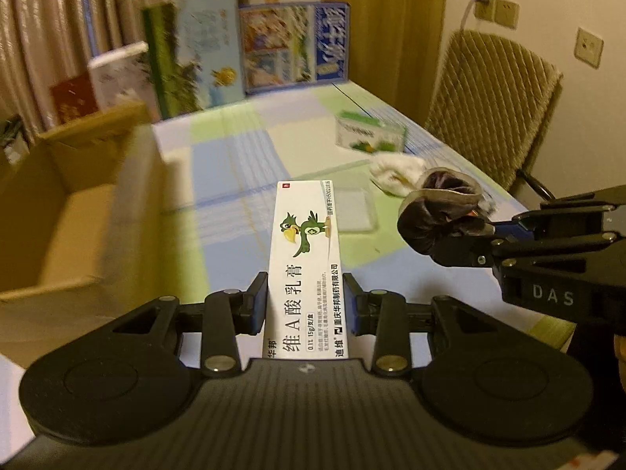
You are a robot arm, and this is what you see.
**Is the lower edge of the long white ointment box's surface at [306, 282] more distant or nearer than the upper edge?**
nearer

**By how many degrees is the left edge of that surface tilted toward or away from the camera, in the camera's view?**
away by 1°

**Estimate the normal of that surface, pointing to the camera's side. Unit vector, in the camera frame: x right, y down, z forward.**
[0.00, -0.60, -0.80]

